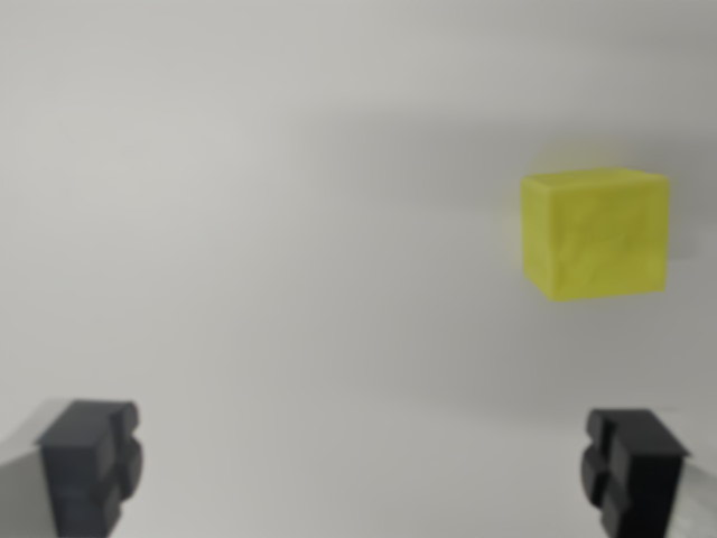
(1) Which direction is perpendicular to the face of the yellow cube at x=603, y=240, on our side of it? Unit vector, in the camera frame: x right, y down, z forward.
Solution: x=0.01, y=0.24, z=-0.97
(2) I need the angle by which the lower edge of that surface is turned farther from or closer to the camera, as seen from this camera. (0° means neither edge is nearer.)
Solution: farther by 12°
